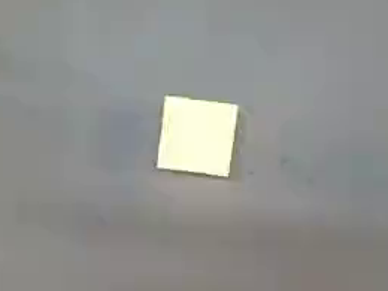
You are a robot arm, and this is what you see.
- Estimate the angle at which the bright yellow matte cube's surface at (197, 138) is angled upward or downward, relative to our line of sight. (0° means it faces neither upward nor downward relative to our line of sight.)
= Upward by 1 deg.
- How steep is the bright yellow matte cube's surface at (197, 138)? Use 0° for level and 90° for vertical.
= 2 deg.
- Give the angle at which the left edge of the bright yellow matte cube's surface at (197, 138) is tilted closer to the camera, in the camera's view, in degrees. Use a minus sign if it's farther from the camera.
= -2
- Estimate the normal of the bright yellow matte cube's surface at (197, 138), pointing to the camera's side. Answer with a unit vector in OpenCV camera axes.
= x=-0.04, y=0.00, z=-1.00
